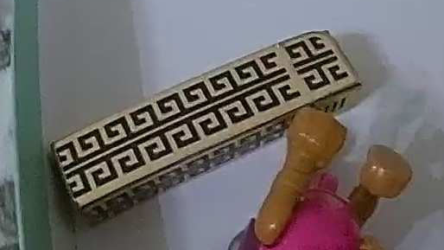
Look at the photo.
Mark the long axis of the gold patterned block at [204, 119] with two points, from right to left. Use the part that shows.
[347, 52] and [64, 192]
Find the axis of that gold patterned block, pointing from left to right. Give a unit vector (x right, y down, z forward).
x=0.88, y=-0.44, z=0.16
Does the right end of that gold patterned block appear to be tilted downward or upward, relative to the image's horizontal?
Upward
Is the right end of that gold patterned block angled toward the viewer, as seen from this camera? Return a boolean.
False
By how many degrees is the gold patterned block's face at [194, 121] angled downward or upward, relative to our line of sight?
25 degrees upward
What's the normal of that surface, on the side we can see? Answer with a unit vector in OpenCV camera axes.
x=-0.03, y=-0.41, z=-0.91
